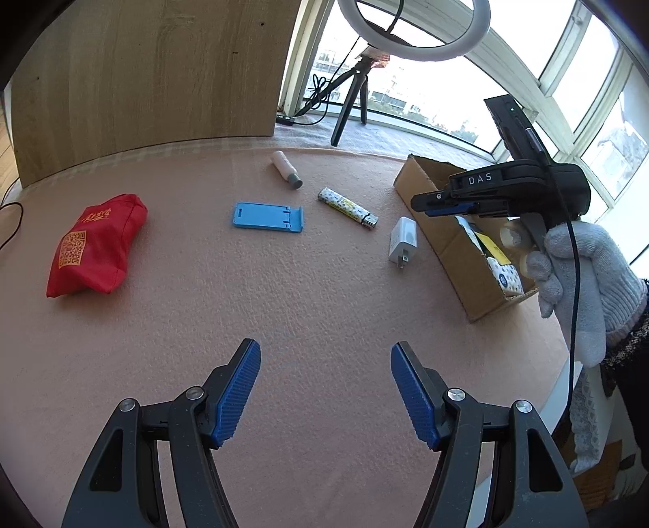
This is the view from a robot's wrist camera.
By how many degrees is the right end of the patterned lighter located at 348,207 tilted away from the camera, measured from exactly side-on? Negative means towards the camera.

-8

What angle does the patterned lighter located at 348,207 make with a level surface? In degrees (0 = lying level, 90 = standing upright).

0 degrees

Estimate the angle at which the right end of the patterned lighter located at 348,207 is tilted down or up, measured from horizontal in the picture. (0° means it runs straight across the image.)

Down by 31 degrees

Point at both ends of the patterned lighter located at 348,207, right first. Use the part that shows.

375,224 and 319,191

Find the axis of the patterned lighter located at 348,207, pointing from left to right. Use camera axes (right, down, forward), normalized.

x=0.84, y=0.54, z=-0.11

